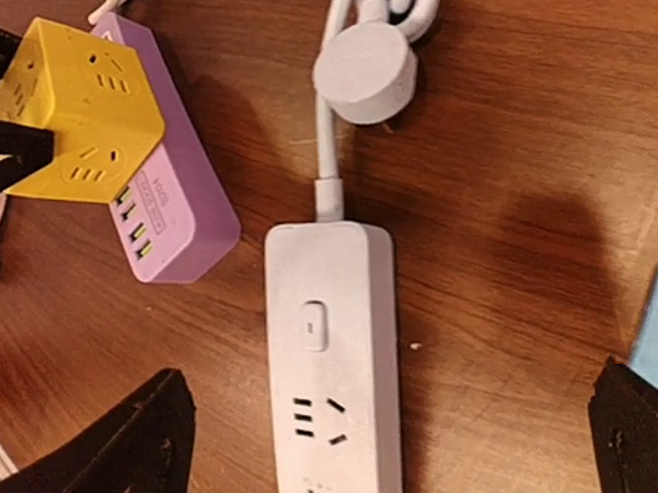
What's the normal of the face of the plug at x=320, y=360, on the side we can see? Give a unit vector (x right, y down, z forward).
(-0.50, -0.01, -0.87)
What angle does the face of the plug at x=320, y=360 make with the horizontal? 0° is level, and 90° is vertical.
0 degrees
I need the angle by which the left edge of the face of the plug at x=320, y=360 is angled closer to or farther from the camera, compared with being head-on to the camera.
Farther from the camera by 31 degrees
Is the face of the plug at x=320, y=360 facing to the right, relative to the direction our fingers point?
No
